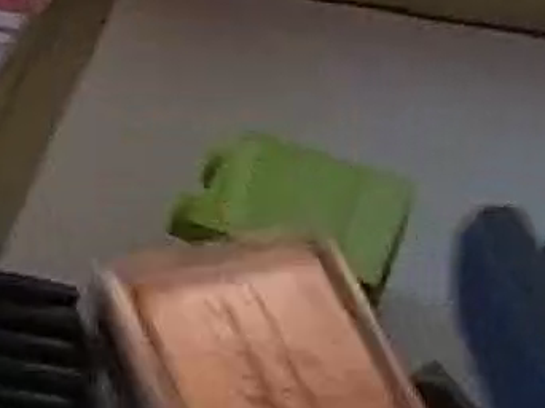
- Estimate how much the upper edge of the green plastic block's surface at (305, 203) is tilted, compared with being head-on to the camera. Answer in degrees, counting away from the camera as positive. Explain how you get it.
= Normal (right, down, forward): (0.13, -0.68, -0.72)
Result: 44
